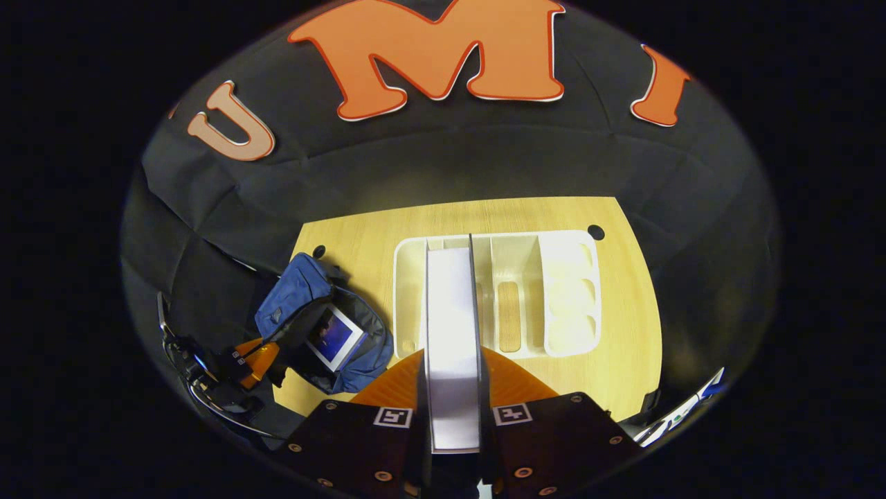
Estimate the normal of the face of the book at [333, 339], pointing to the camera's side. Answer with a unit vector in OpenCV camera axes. (-0.11, -0.41, -0.91)
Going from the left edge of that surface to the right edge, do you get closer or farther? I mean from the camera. Closer
